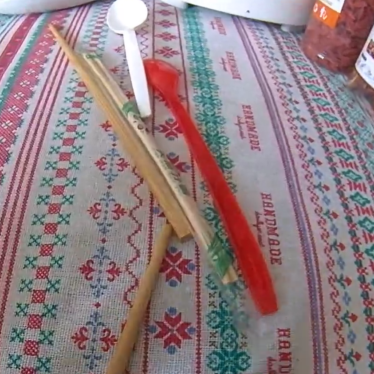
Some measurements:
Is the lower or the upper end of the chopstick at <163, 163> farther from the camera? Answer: The upper end.
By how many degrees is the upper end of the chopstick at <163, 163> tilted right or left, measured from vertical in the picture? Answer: Left by 32°.
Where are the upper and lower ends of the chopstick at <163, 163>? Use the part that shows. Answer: <85, 52> and <230, 283>
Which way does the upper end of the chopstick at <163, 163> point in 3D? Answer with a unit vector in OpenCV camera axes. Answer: (-0.45, -0.75, 0.49)
